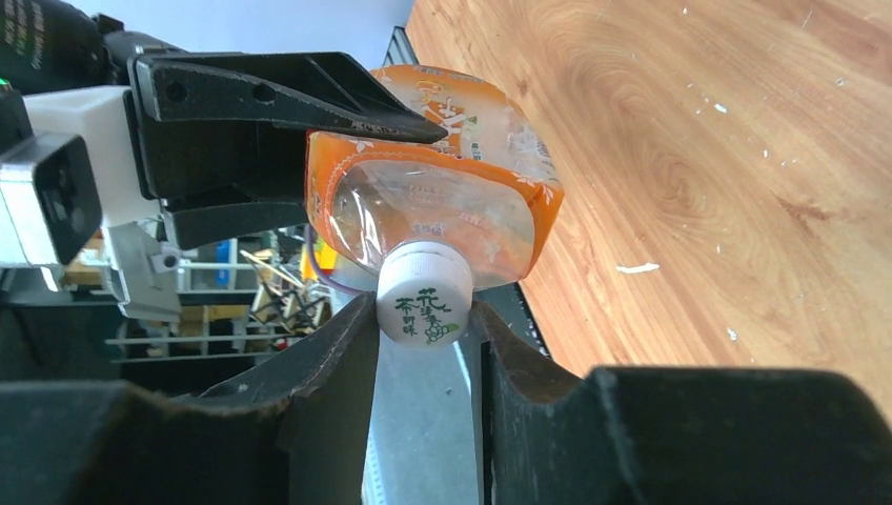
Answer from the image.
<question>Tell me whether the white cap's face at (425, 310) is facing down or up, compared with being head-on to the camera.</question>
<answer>Down.</answer>
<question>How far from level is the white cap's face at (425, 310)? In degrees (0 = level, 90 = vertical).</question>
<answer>68°.</answer>
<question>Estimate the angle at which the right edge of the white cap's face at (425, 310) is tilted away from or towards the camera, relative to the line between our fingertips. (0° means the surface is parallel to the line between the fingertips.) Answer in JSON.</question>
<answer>{"direction": "away", "degrees": 3}</answer>
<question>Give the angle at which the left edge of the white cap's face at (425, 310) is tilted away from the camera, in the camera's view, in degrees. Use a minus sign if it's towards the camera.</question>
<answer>-1</answer>
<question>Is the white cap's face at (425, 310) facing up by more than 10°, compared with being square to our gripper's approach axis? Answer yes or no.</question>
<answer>Yes.</answer>
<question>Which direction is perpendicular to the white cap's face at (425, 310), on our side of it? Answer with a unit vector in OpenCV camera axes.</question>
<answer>x=0.05, y=0.38, z=-0.92</answer>
